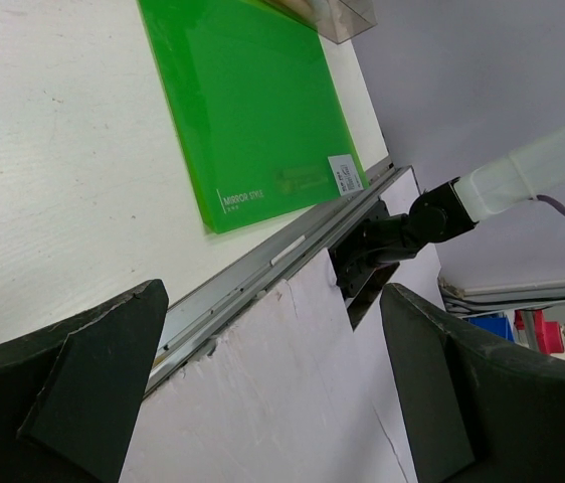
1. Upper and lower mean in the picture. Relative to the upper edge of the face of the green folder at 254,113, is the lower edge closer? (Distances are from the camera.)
Yes
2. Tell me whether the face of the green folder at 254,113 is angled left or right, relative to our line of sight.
Right
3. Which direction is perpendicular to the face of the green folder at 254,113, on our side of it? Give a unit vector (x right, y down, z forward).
(0.77, -0.21, -0.61)
